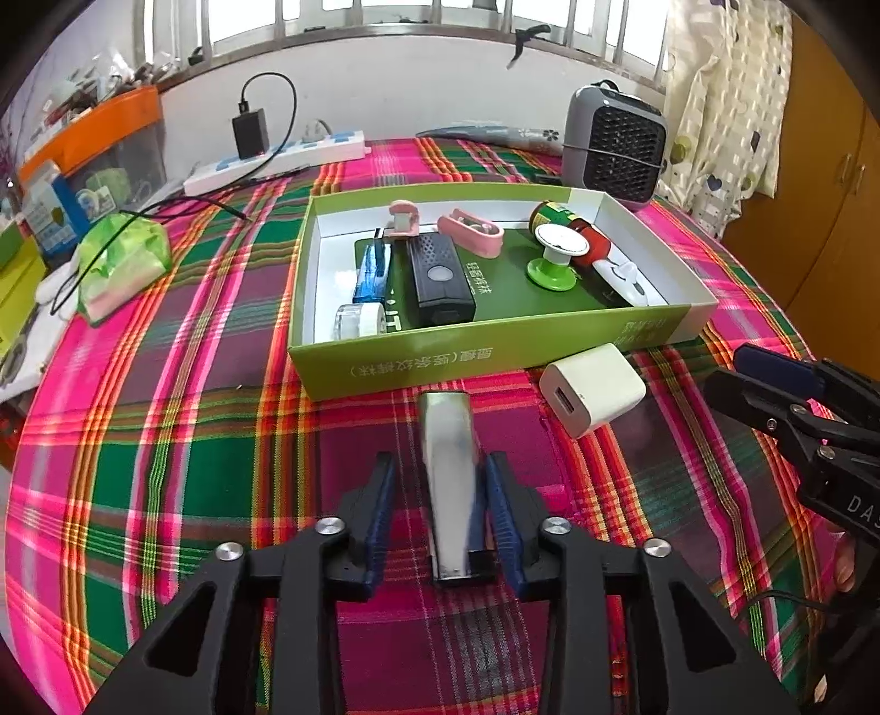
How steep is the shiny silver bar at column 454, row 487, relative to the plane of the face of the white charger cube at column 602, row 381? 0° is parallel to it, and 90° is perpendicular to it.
4°
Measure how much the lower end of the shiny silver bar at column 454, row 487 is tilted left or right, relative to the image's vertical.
4° right
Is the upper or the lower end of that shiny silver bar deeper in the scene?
the upper end
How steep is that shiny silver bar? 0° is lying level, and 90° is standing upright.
7°
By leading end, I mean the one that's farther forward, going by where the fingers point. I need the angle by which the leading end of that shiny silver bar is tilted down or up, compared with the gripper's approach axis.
45° up
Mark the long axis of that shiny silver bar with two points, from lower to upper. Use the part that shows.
column 461, row 583 and column 446, row 390
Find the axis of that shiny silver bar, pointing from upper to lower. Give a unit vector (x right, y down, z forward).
x=0.06, y=0.84, z=-0.54
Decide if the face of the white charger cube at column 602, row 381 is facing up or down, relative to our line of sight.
up
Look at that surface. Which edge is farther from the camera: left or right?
the right edge
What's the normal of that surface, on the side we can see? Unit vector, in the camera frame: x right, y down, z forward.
x=0.10, y=-0.60, z=-0.79
